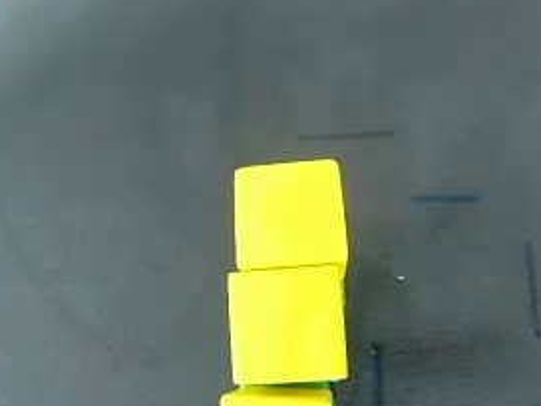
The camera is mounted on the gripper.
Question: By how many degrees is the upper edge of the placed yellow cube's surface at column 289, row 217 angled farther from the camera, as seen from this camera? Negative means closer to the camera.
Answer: 18

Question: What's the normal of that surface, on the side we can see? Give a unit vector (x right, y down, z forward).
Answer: [-0.12, -0.34, -0.93]

